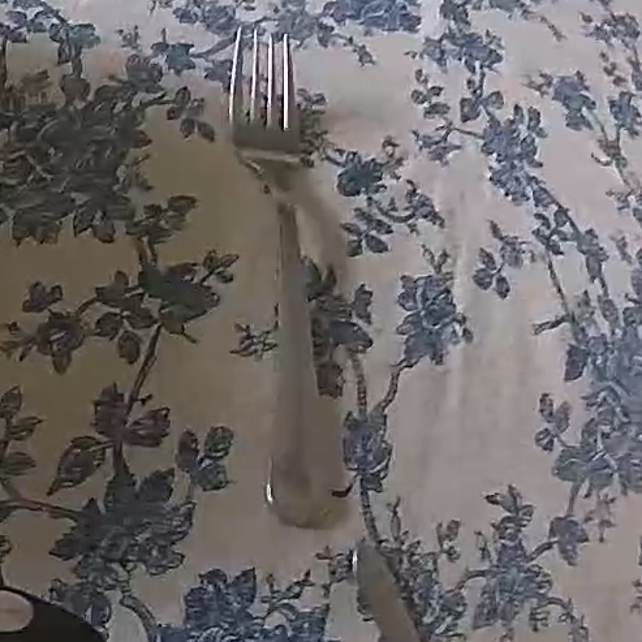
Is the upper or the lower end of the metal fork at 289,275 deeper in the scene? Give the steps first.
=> Ends: upper 251,25; lower 298,529
Axis, lower to upper (right, down, forward): (-0.09, -0.84, 0.53)
Result: Upper
